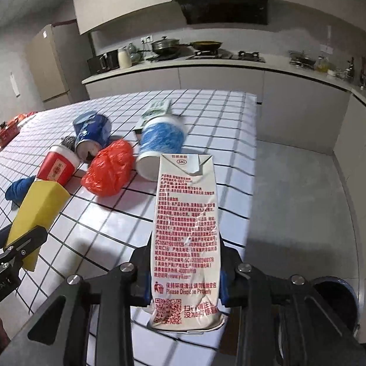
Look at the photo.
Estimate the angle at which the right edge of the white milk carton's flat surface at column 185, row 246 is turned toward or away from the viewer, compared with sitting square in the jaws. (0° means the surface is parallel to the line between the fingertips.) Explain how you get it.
Normal (right, down, forward): (0.07, -0.56, -0.82)
Line between the fingertips: (1.00, 0.00, 0.00)
Result: Away by 4 deg.

